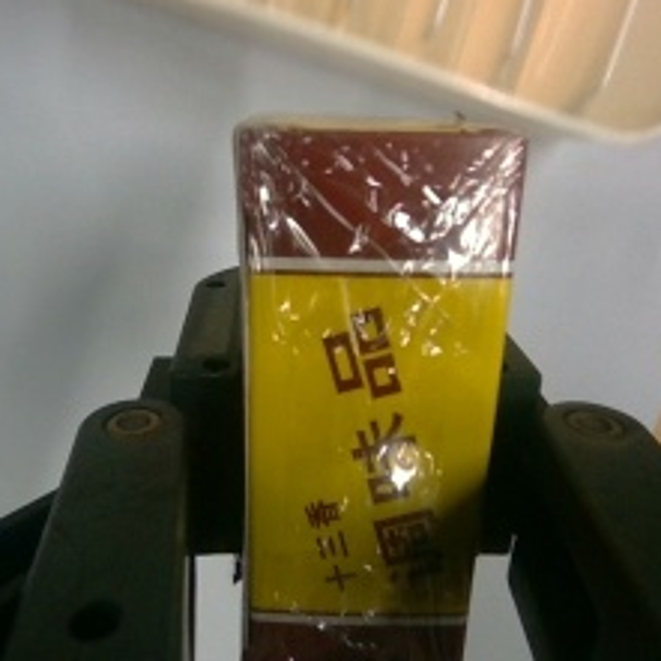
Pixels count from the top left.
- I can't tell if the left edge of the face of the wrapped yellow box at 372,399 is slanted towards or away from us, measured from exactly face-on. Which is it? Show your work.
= Normal (right, down, forward): (0.09, 0.24, -0.97)
Result: towards
